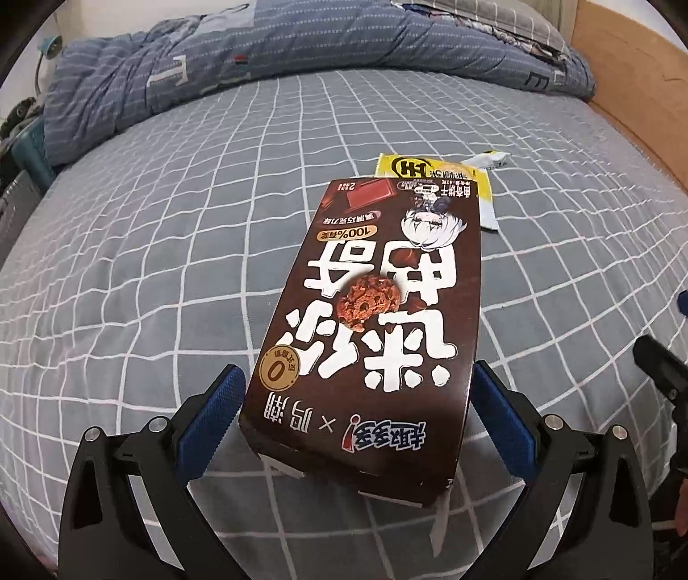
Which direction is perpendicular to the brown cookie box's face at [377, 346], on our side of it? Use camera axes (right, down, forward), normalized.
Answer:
[-0.24, -0.54, -0.81]
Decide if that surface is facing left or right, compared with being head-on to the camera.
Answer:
Left.
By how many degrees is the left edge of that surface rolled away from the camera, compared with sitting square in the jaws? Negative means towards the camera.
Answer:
13
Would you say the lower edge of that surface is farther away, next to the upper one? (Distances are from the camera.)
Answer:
No.
